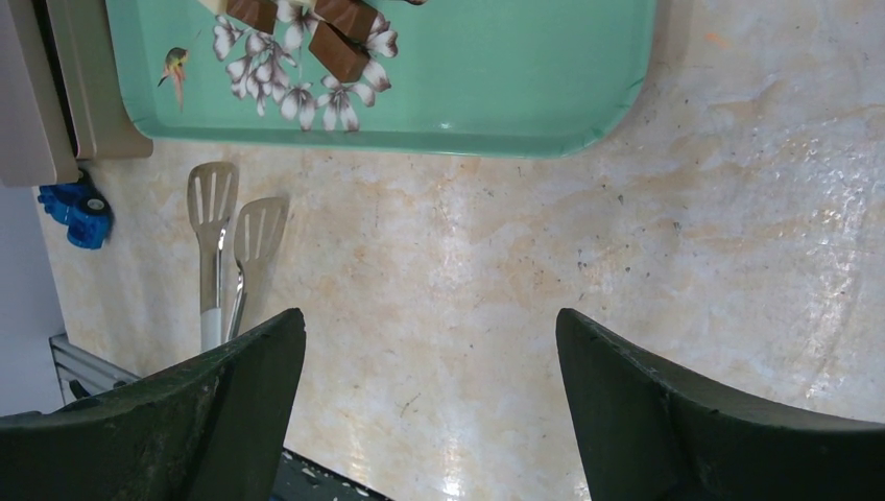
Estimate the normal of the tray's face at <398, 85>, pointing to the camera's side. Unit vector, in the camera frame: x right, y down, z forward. [-0.51, 0.22, -0.83]
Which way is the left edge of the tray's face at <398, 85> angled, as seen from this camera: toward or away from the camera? Away from the camera.
